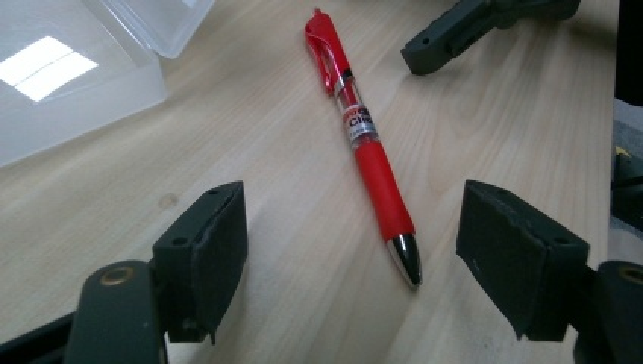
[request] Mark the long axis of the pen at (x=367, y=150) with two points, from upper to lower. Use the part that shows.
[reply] (x=313, y=11) and (x=419, y=286)
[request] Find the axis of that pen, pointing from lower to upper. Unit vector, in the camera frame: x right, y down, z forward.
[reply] x=-0.24, y=-0.84, z=0.48
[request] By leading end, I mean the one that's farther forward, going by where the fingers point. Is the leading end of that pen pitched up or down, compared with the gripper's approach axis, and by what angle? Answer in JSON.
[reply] {"direction": "up", "degrees": 42}
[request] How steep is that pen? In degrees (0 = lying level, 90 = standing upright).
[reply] 0°
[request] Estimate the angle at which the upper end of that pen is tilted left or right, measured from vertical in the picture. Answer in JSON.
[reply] {"direction": "left", "degrees": 21}
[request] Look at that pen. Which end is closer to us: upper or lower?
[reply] The lower end
